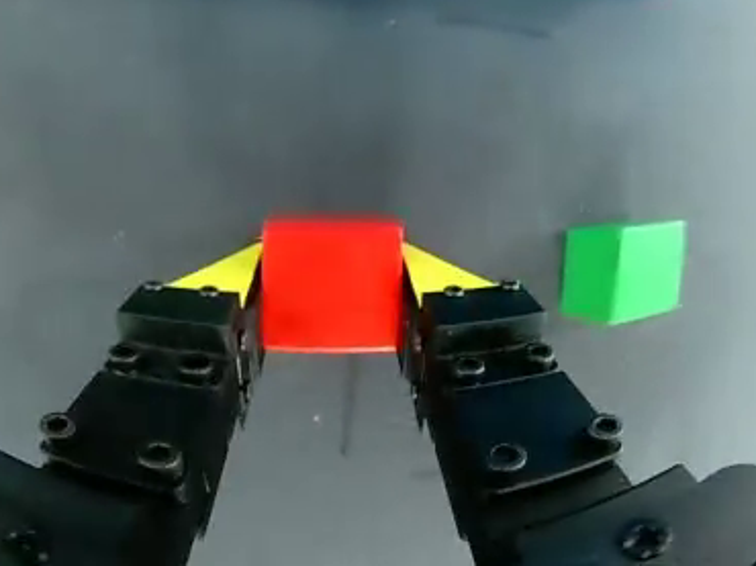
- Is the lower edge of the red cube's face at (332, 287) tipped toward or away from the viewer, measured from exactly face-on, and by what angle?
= 7° away from the viewer.
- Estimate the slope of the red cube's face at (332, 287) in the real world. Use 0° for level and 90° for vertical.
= 7°.
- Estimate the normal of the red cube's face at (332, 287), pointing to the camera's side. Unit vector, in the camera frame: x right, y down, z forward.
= (0.05, 0.11, -0.99)
